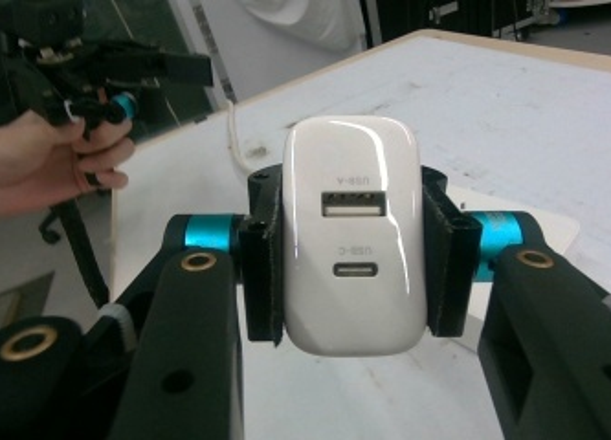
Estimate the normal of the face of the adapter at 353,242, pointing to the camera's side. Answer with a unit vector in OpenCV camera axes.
(-0.05, -0.09, -0.99)
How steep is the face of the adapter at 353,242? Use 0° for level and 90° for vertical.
49°.
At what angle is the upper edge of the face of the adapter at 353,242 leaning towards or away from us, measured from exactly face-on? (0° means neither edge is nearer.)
Away by 2°.
